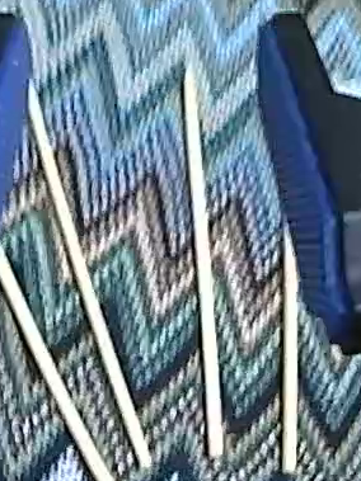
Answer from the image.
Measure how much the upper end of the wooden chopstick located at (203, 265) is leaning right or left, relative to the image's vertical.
4° left
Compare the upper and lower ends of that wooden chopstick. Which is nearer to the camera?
lower
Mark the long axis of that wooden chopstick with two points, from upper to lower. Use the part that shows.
(187, 67) and (217, 459)
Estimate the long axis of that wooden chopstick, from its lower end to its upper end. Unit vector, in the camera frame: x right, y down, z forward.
[-0.06, -0.96, 0.27]
